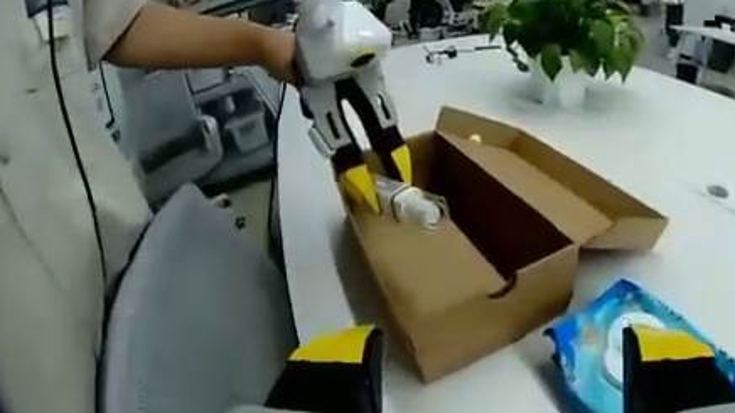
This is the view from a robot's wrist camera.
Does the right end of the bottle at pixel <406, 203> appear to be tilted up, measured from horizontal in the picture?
No.

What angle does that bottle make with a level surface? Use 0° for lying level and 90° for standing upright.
4 degrees.

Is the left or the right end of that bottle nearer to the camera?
The right end.

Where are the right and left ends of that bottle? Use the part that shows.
<441, 222> and <371, 183>

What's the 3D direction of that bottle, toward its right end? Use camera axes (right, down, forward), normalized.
(0.59, 0.37, -0.71)

